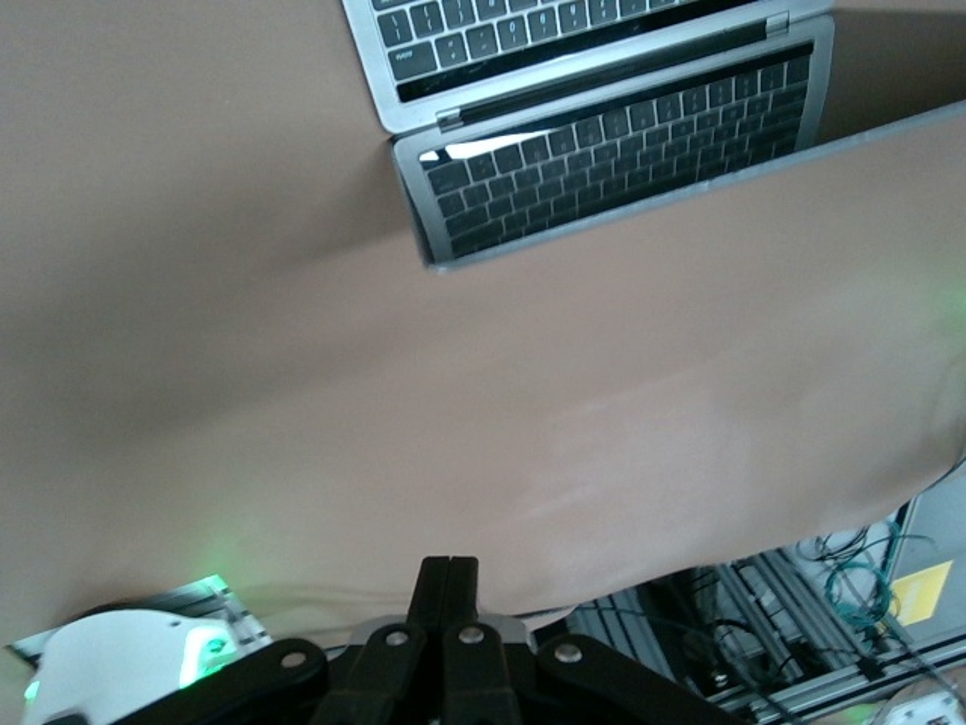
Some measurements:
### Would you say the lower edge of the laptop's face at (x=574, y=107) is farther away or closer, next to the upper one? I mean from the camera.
farther away

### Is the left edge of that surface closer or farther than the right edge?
closer

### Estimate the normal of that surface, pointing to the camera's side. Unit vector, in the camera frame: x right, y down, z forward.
[0.21, 0.52, -0.83]

